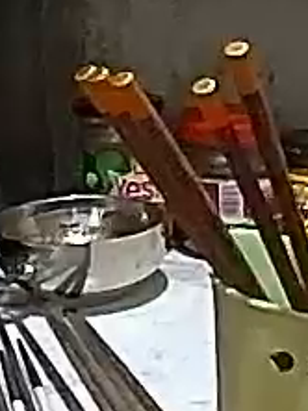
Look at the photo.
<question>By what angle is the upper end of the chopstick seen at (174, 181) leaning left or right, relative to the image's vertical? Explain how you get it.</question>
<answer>Ends: upper (93, 61); lower (252, 305)
Result: Left by 33°</answer>
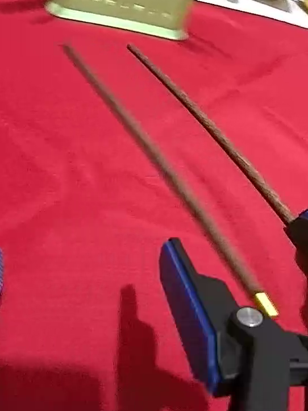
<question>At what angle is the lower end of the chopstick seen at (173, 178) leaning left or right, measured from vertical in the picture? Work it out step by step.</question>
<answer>Ends: lower (273, 318); upper (63, 44)
Result: Right by 37°</answer>
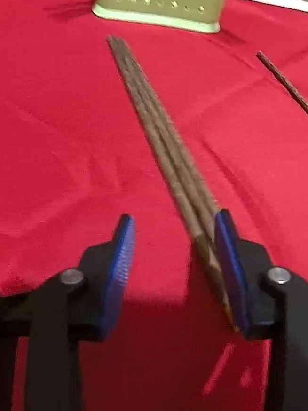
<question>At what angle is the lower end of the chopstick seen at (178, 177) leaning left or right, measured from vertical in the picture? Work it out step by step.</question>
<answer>Ends: lower (239, 321); upper (118, 32)
Result: Right by 23°</answer>
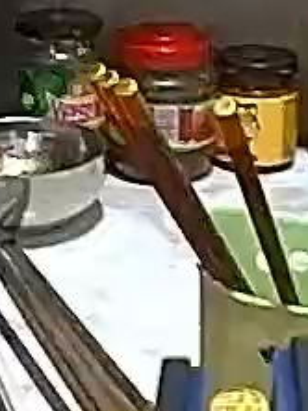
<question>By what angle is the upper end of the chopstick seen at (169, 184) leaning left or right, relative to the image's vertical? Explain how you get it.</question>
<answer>Ends: upper (102, 72); lower (237, 295)
Result: Left by 31°</answer>
